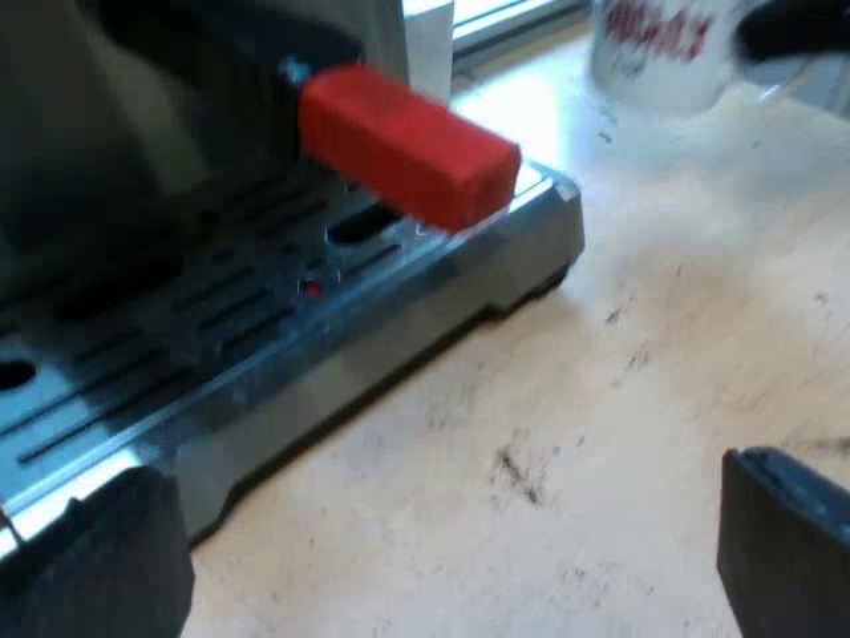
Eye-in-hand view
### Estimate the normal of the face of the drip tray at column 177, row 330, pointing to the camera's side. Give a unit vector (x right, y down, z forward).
x=0.06, y=-0.74, z=-0.67

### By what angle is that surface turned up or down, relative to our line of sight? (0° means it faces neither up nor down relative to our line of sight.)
48 degrees up

